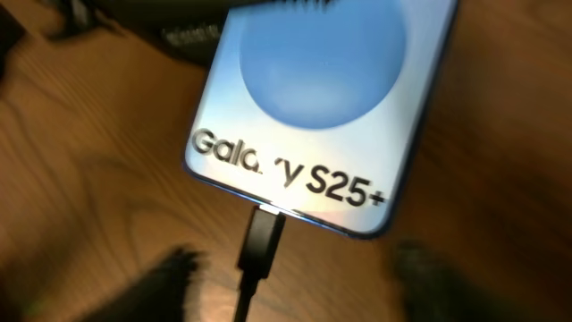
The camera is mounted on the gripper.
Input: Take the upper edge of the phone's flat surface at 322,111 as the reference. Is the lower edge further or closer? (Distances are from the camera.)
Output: Closer.
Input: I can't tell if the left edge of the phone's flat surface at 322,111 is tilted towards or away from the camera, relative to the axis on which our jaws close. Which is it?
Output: Away.
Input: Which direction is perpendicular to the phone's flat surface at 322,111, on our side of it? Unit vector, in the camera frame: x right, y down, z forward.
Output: [-0.22, -0.09, -0.97]
